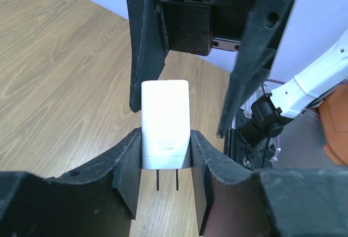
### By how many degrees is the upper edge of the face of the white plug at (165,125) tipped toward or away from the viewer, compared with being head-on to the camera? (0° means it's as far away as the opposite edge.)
5 deg away from the viewer

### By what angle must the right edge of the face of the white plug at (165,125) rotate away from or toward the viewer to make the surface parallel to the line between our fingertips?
turn it 1 deg toward the viewer

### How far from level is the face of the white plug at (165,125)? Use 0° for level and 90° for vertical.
37 deg

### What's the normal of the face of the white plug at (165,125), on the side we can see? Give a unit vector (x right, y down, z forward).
(0.01, -0.12, -0.99)

